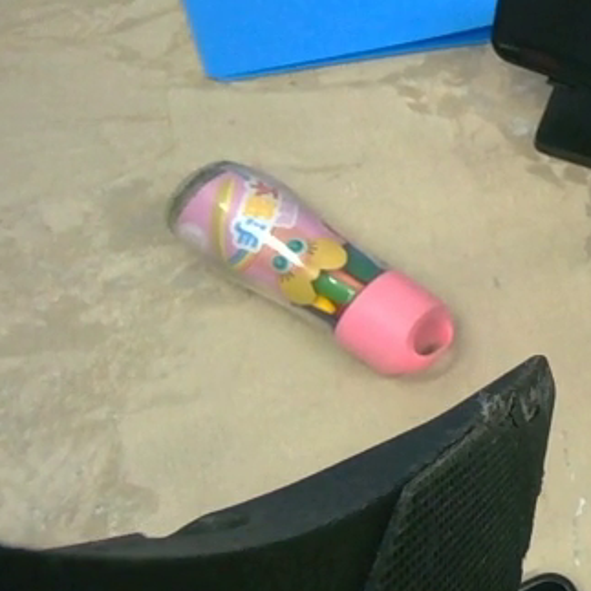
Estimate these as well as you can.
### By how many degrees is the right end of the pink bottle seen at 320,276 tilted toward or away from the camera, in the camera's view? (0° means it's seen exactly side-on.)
21 deg toward the camera

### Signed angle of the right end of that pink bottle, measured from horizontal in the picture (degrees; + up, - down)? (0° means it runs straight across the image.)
-37

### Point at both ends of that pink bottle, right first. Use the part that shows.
436,363 and 189,177

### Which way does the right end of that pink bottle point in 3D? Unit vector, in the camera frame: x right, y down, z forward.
(0.70, 0.61, -0.36)

